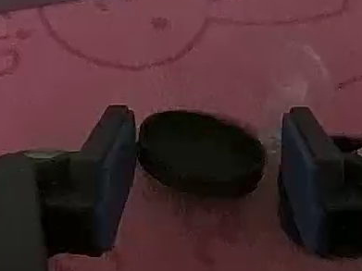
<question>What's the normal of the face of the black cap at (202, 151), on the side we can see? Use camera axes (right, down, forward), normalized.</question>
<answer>x=0.02, y=-0.50, z=-0.86</answer>
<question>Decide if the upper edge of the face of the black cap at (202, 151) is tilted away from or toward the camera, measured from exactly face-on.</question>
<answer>Away</answer>
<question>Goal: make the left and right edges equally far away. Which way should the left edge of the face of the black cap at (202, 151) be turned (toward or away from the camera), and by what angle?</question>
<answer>Turn it 3° away from the camera</answer>
